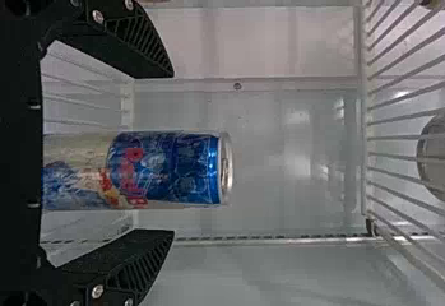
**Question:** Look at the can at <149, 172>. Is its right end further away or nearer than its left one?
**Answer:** Nearer.

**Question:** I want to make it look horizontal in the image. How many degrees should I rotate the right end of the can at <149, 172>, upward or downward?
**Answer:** Turn it 2 deg upward.

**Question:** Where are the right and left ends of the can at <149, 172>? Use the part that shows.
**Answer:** <232, 174> and <41, 169>

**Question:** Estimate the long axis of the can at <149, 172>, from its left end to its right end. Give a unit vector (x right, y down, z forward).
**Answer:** x=0.98, y=0.03, z=-0.20

